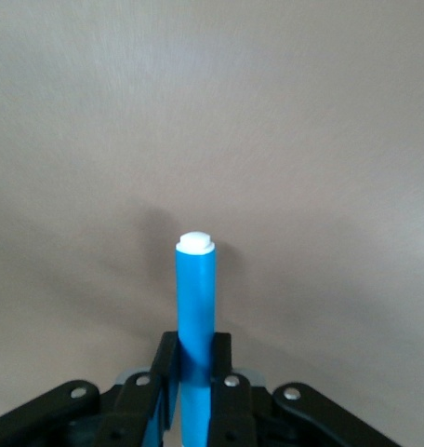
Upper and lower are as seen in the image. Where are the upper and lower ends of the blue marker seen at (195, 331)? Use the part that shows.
(195, 232) and (195, 446)
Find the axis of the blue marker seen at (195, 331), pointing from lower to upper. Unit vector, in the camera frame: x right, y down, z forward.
x=0.01, y=-0.96, z=-0.27
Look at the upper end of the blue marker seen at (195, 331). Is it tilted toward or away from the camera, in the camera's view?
toward
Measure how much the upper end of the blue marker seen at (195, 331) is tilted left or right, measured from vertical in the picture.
0 deg
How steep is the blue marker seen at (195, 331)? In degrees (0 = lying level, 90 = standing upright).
6 deg
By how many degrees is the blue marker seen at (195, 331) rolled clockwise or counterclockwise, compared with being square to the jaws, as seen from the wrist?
2 deg clockwise
